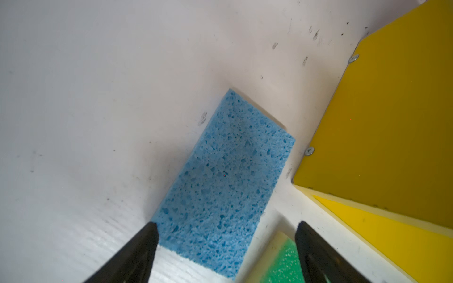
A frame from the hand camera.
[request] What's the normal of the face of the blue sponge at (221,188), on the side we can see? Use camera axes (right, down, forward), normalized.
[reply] x=0.27, y=-0.10, z=-0.96
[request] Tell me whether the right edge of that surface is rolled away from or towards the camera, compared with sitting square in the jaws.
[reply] Away
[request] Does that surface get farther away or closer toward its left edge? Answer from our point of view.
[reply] Closer
